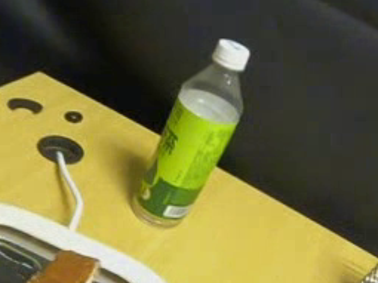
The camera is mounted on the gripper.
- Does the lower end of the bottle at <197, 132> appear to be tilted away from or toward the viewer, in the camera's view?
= away
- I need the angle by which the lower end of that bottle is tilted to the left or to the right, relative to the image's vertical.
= 23 degrees left
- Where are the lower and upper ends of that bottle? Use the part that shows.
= <157, 221> and <233, 41>
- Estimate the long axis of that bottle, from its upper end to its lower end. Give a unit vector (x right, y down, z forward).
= (-0.34, 0.89, 0.31)
